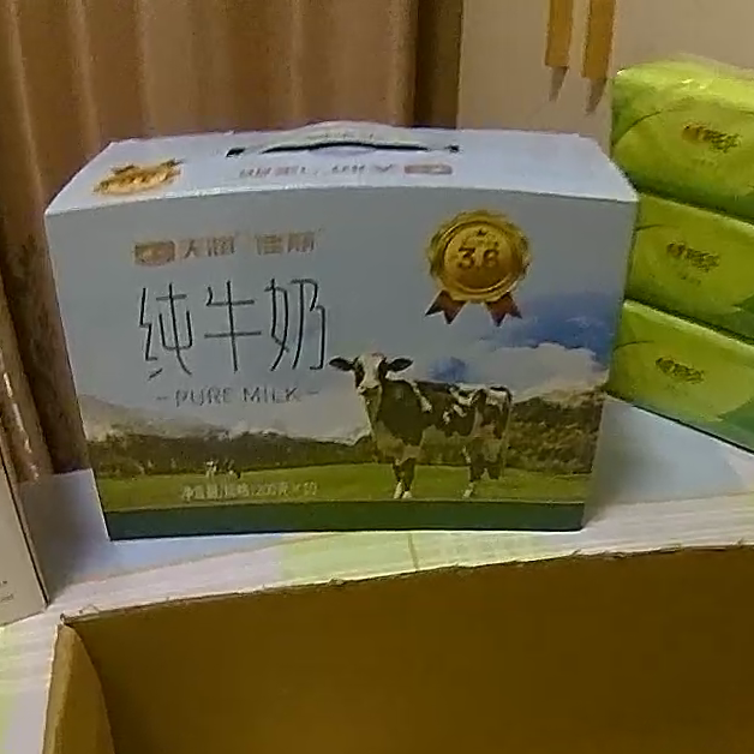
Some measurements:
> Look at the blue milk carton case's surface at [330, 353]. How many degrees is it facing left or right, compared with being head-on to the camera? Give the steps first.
Normal (right, down, forward): [0.01, 0.46, -0.89]
Result: Left by 2 deg
